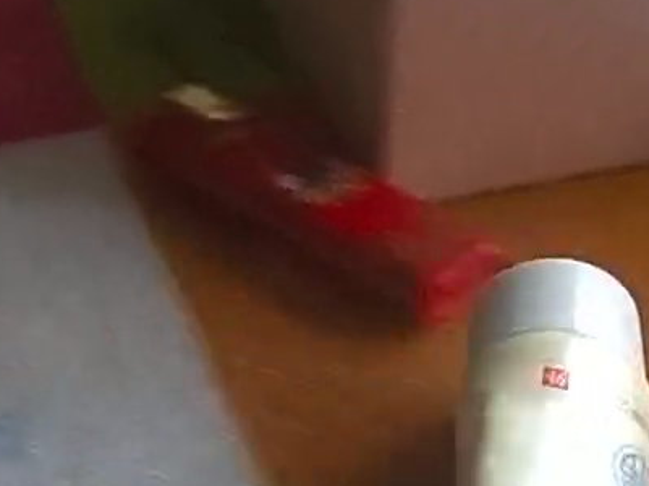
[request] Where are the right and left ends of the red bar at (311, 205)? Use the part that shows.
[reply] (485, 300) and (139, 108)
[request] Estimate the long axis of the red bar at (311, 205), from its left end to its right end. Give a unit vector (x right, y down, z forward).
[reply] (0.71, 0.40, -0.58)
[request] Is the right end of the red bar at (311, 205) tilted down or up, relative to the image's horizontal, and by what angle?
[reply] Down by 29°.
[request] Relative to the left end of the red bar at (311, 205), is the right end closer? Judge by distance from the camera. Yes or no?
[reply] Yes.
